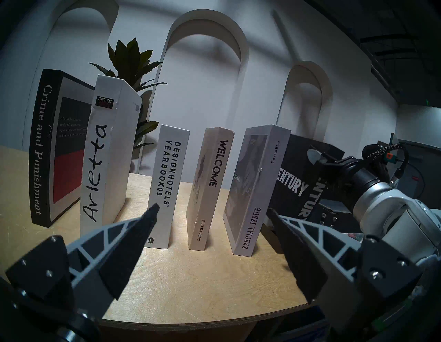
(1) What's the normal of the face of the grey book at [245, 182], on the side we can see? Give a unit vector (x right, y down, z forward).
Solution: [-0.96, -0.21, -0.17]
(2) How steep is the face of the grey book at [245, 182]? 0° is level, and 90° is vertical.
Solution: 89°.
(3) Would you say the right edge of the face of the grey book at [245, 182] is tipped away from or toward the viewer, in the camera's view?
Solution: Toward the viewer.
